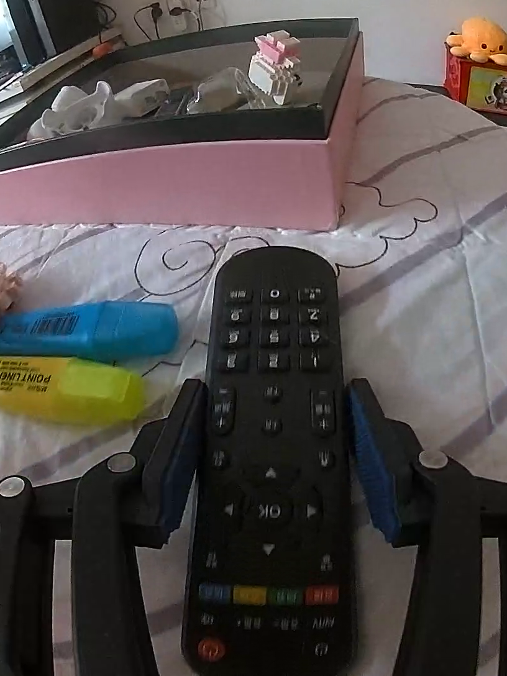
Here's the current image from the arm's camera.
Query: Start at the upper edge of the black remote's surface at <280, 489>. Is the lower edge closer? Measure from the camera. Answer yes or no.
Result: Yes
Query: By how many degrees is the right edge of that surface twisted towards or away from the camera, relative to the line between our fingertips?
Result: 0°
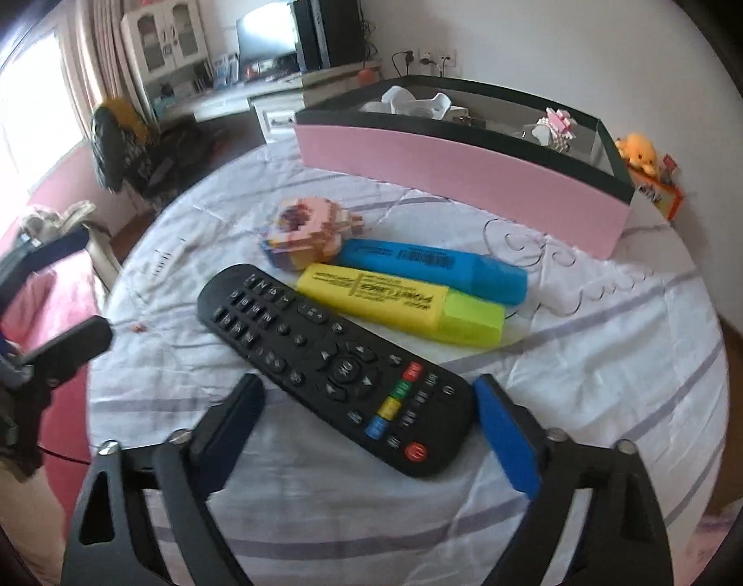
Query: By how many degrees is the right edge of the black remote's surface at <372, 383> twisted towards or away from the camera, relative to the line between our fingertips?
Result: 5° towards
